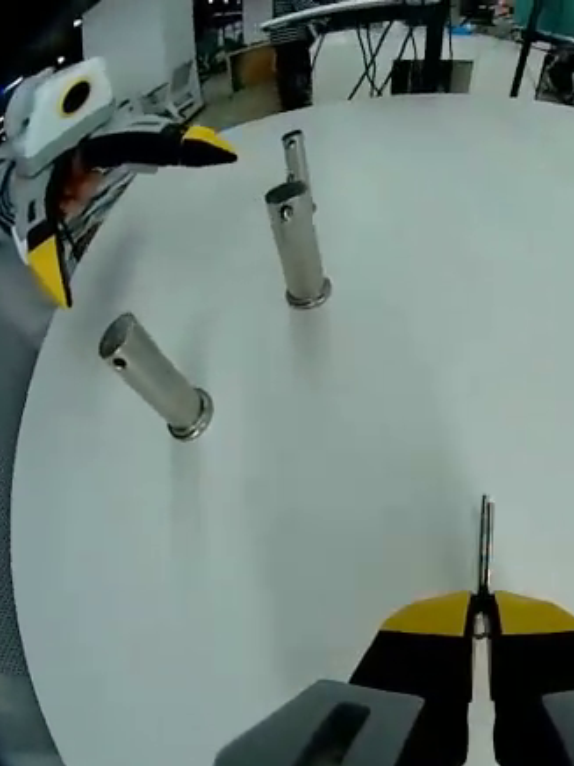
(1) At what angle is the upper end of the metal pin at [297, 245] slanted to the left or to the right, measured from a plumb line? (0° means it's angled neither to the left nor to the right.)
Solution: Right by 1 degree
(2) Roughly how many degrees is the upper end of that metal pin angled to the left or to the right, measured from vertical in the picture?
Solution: Left by 12 degrees
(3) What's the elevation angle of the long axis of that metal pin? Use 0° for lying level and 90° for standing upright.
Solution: 89 degrees
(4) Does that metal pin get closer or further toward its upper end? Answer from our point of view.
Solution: Closer
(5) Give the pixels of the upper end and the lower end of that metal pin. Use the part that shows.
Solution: [285, 182] and [311, 308]
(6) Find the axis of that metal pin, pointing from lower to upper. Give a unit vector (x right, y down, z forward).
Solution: x=-0.27, y=-0.52, z=-0.81
